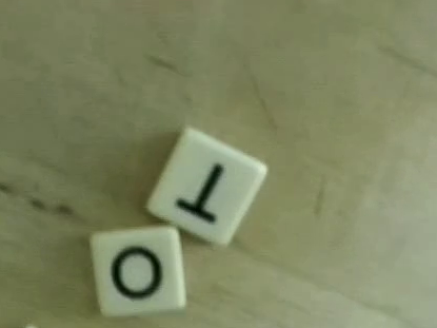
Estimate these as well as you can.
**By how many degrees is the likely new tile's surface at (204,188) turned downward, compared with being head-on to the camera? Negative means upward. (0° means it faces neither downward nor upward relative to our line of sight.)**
10

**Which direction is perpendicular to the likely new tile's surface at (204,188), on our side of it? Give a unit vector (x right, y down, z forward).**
(0.04, 0.15, -0.99)

